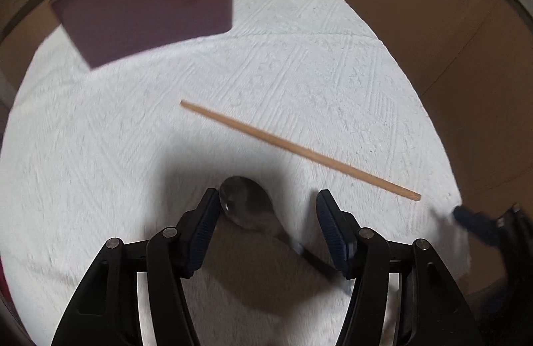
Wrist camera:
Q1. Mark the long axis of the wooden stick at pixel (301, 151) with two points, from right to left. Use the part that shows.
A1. (420, 199) and (180, 102)

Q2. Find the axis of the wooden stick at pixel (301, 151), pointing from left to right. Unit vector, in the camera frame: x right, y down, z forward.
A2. [0.92, 0.38, -0.02]

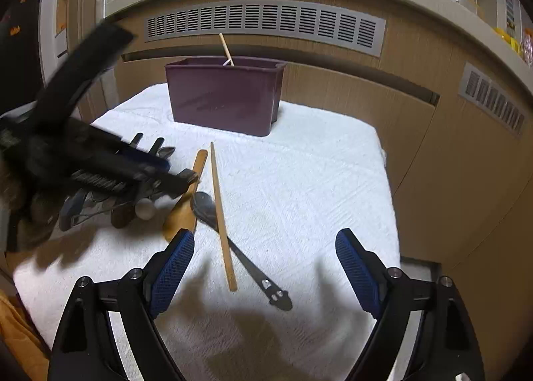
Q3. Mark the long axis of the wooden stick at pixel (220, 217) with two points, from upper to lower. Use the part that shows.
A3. (211, 142) and (233, 291)

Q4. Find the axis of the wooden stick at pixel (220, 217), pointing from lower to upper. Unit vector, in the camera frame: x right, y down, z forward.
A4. [-0.26, -0.69, 0.68]

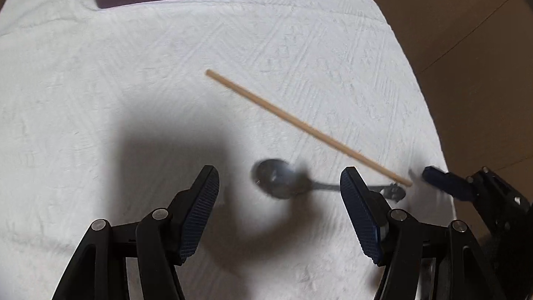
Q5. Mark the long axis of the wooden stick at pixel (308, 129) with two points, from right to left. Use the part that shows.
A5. (411, 186) and (206, 71)

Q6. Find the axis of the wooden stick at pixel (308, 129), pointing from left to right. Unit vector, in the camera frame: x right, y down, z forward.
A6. [0.87, 0.47, 0.12]

